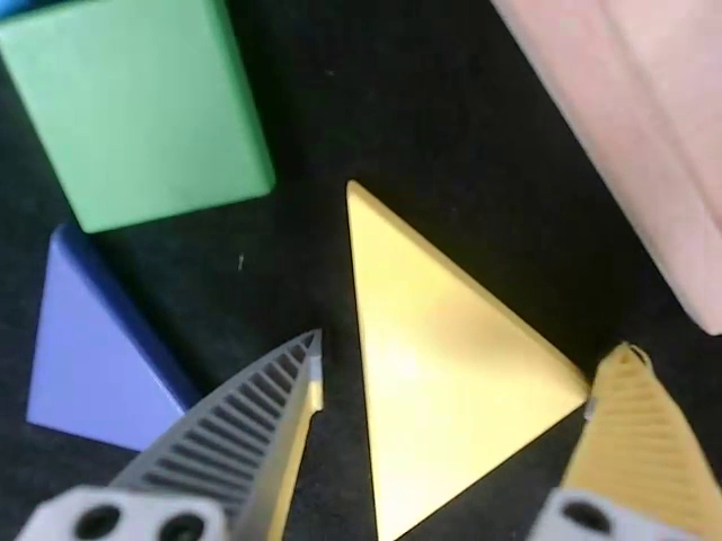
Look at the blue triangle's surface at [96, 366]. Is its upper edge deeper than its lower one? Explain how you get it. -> Normal (right, down, forward): x=-0.02, y=0.43, z=-0.90
Result: no
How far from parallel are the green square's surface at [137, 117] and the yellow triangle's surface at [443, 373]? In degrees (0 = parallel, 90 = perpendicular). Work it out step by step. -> Normal (right, down, forward): x=0.02, y=0.42, z=-0.91
Other normal: x=0.00, y=0.43, z=-0.90
Result: 1 degree
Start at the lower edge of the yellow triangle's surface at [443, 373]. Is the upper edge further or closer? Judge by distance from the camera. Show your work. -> Normal (right, down, forward): x=0.00, y=0.43, z=-0.90
Result: closer
